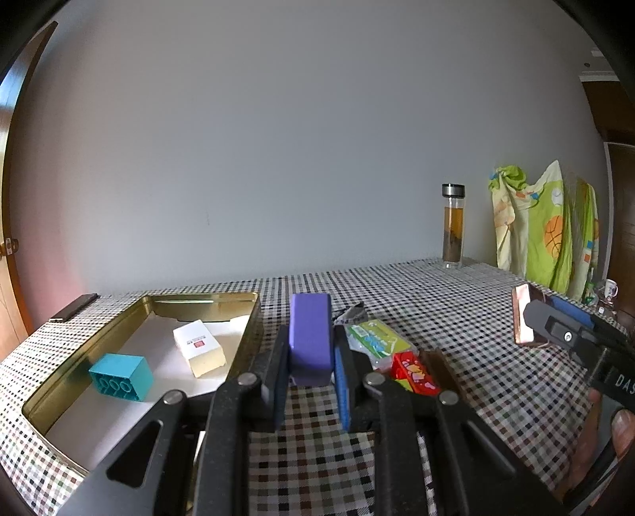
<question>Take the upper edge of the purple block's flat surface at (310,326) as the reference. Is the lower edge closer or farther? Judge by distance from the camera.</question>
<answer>closer</answer>
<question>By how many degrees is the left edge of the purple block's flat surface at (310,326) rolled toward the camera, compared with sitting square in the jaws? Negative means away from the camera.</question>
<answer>-3</answer>
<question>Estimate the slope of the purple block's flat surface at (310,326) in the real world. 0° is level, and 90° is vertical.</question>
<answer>38°</answer>
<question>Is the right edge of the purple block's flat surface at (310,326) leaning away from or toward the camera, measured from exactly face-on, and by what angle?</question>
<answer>3° toward the camera</answer>
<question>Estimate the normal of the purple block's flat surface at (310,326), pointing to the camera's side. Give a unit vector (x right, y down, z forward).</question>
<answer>x=-0.02, y=-0.63, z=-0.78</answer>
